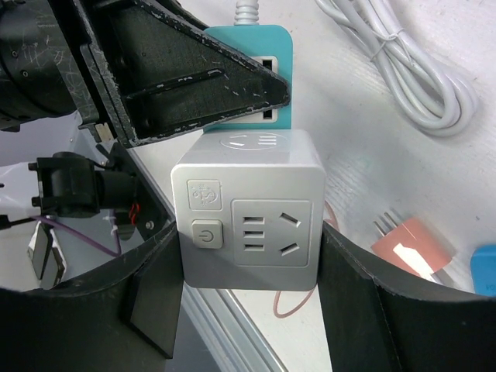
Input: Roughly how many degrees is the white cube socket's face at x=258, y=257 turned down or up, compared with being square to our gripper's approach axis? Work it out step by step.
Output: Normal (right, down, forward): x=-0.09, y=0.32, z=-0.94
Fingers: x=0.01, y=-0.76, z=0.65
Result: 30° up
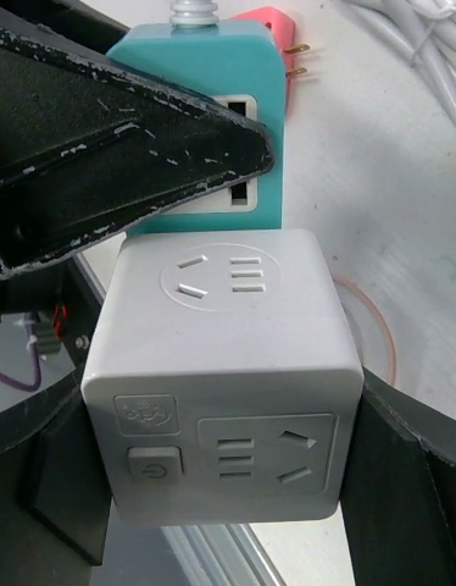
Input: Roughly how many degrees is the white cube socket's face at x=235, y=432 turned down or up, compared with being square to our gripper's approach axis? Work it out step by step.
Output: Normal (right, down, forward): x=0.02, y=0.52, z=-0.85
Fingers: x=0.01, y=-0.76, z=0.65
Result: 18° up
